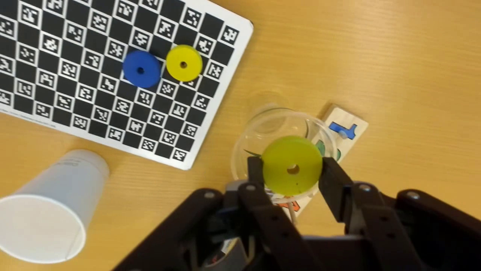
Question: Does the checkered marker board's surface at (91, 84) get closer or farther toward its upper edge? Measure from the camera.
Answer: Closer

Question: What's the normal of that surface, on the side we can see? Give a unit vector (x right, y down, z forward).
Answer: [0.04, 0.50, -0.86]

